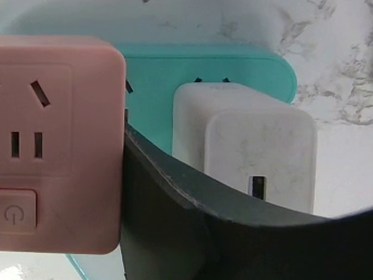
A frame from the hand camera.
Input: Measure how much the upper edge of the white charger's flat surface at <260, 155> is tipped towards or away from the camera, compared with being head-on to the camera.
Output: 24° towards the camera
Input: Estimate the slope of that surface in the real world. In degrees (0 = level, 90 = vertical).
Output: 7°
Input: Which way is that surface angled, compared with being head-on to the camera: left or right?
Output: Right
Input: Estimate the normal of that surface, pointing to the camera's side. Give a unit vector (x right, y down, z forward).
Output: [0.11, 0.37, -0.92]
